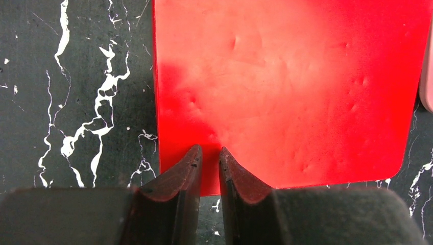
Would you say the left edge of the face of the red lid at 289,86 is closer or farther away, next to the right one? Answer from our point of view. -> closer
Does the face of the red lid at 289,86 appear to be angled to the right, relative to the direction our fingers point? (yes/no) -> yes
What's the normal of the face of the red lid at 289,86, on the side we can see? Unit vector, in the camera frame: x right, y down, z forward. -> (0.20, 0.17, -0.97)
